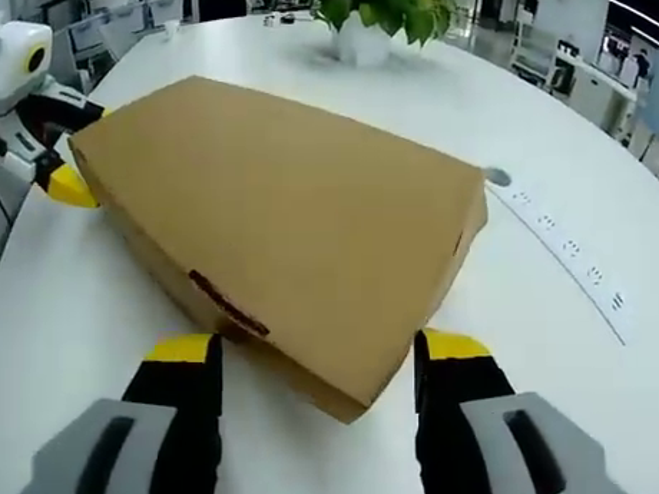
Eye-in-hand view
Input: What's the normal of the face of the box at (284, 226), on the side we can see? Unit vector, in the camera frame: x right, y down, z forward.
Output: x=0.05, y=-0.64, z=-0.77
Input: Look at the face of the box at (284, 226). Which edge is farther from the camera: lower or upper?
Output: The upper edge
